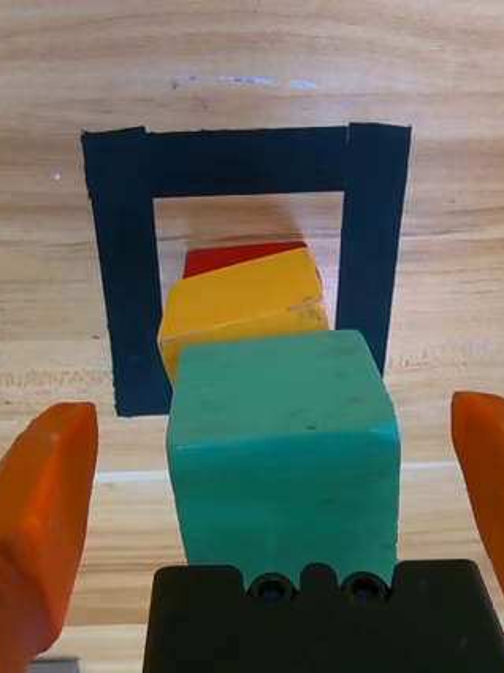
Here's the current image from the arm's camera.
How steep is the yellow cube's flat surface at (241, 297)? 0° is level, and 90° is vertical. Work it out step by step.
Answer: Normal (right, down, forward): x=-0.25, y=-0.87, z=-0.43
Up: x=0.05, y=0.42, z=-0.91
Result: 89 degrees
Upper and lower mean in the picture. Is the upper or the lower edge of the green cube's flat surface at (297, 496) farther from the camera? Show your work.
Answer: Normal (right, down, forward): x=0.03, y=0.44, z=-0.90
Result: Lower
